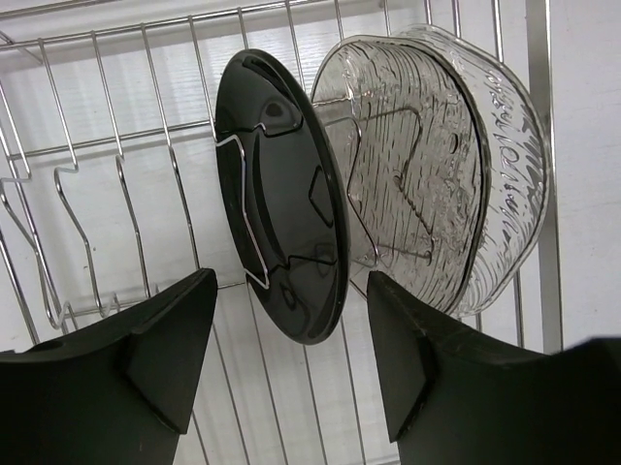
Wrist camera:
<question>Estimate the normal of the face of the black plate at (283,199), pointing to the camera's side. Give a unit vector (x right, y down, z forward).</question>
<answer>[-0.83, 0.24, -0.51]</answer>
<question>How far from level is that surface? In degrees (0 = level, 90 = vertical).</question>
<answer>63°</answer>
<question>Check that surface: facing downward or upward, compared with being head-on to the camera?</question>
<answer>down</answer>
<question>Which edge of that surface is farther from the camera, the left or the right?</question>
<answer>left</answer>
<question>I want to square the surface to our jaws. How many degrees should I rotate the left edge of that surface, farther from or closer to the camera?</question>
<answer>turn it 56° closer to the camera</answer>
